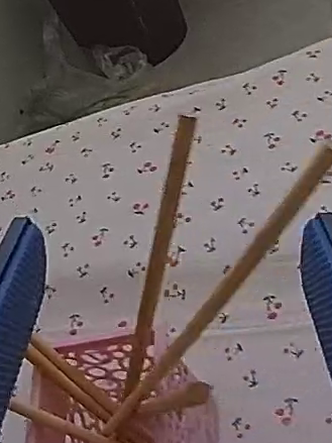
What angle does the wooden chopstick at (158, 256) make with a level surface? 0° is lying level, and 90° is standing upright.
49 degrees.
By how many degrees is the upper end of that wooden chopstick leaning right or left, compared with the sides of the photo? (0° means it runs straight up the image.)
12 degrees right.
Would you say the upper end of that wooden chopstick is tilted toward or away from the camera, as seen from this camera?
Toward.
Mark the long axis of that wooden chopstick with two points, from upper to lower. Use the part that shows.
(188, 114) and (128, 396)
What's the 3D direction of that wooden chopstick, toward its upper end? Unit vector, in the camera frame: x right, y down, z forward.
x=0.19, y=-0.89, z=-0.41
